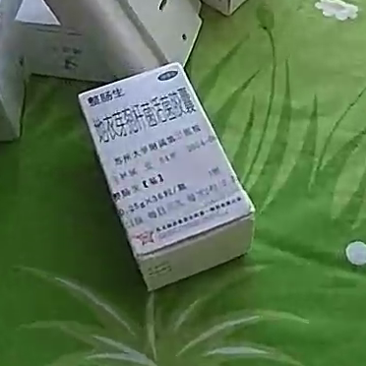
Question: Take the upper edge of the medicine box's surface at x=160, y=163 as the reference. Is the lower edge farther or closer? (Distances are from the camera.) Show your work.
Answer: Normal (right, down, forward): [-0.04, -0.43, -0.90]
Result: Closer

